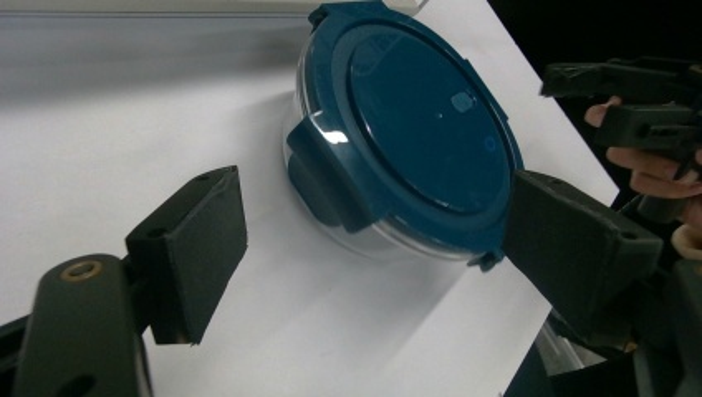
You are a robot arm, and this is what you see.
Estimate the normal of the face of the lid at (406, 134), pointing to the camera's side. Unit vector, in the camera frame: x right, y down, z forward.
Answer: [0.52, -0.39, -0.76]
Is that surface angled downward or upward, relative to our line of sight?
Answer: upward
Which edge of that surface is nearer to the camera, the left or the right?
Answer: the left edge
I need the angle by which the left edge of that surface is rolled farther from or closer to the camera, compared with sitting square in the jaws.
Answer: 31 degrees closer to the camera
